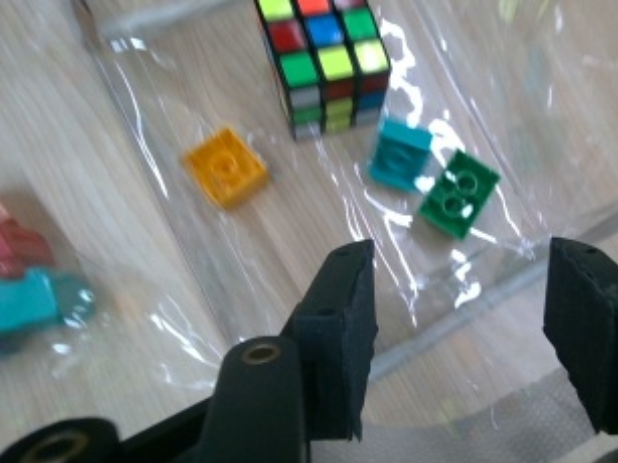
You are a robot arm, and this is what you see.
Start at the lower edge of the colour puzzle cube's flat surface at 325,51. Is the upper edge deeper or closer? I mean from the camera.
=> Deeper.
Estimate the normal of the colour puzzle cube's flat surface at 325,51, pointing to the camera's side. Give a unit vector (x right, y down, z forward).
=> x=-0.02, y=-0.19, z=-0.98
